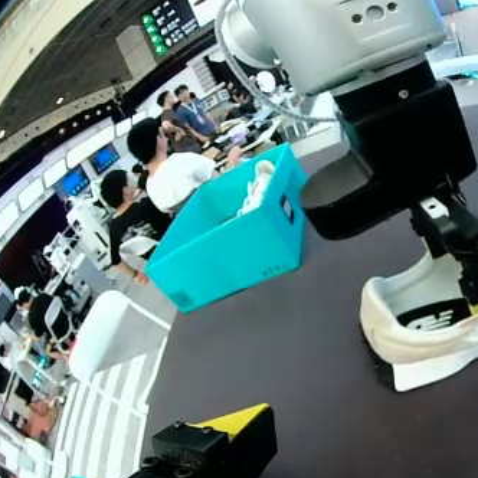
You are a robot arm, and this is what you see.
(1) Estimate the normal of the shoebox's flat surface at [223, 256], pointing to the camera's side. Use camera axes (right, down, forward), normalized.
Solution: [-0.20, 0.58, -0.79]
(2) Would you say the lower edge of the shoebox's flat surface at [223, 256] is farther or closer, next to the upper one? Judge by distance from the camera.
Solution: farther
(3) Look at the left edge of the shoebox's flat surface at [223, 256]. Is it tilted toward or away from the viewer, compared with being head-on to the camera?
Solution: away
